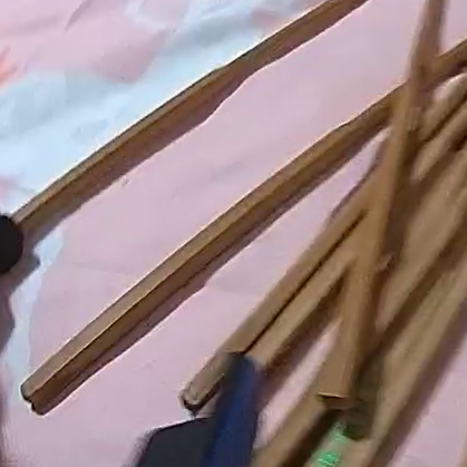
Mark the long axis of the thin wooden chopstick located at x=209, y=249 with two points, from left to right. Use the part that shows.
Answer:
x=27, y=402 and x=397, y=98
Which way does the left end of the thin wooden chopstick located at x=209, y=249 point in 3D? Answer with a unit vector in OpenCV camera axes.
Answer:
(-0.72, 0.59, -0.36)
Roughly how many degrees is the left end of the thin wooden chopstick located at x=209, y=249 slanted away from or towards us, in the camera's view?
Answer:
21° towards
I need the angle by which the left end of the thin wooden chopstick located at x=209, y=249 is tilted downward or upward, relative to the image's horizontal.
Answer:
39° down
